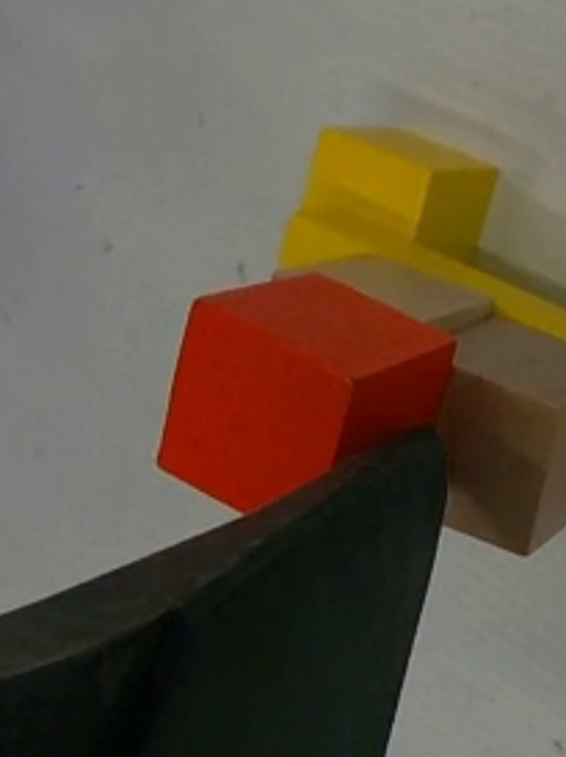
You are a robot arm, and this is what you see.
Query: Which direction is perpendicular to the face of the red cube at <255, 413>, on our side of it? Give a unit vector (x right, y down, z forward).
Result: x=-0.59, y=0.18, z=-0.79
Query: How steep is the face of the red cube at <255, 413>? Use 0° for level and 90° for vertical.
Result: 3 degrees.
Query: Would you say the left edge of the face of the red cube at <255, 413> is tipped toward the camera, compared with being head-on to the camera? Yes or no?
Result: No.
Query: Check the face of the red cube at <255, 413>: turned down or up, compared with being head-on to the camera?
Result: Down.
